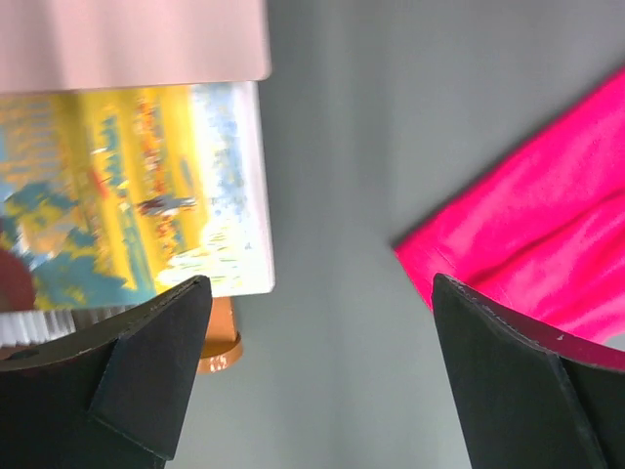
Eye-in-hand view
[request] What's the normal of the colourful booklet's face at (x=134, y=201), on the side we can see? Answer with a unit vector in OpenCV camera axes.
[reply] (-0.01, 0.24, -0.97)
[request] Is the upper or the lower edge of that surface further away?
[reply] the lower edge
